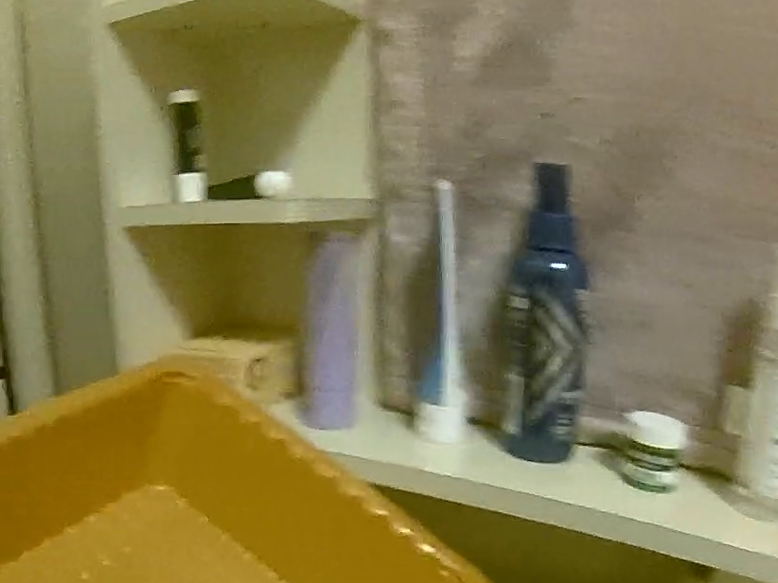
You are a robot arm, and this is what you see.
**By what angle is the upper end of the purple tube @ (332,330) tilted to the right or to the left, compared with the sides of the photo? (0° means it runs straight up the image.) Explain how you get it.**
Ends: upper (334,232); lower (328,429)
Result: 2° right

